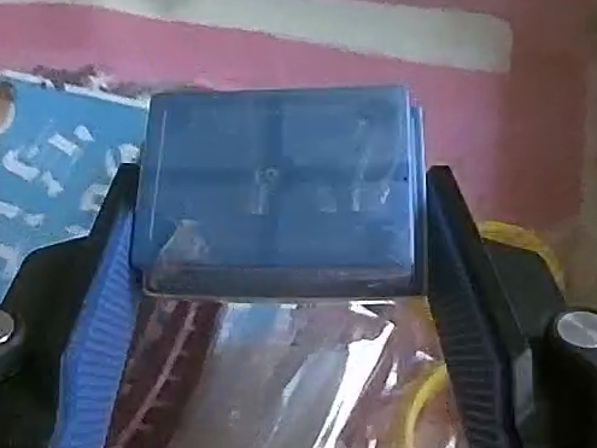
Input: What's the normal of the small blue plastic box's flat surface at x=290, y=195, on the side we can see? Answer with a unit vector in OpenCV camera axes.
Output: [-0.14, -0.26, -0.96]
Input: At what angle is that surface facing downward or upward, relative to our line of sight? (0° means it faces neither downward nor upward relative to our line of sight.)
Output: 18 degrees up
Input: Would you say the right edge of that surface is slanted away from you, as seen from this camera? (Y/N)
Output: N
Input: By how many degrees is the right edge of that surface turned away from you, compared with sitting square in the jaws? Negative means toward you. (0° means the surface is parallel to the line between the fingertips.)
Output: -9
